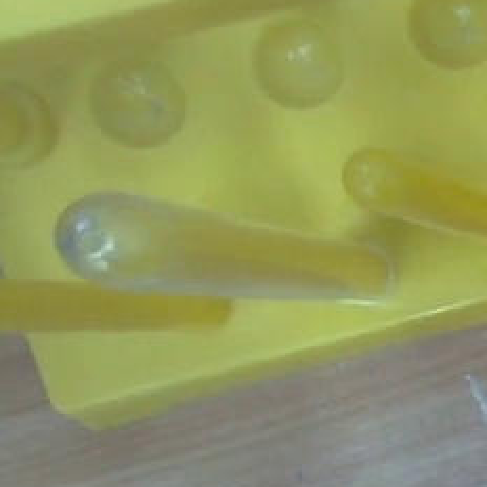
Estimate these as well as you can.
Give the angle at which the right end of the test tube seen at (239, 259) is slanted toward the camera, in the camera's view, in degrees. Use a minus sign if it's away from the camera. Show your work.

Ends: right (392, 278); left (54, 236)
Axis, left to right (right, down, forward): x=0.53, y=0.07, z=0.85
Result: -59

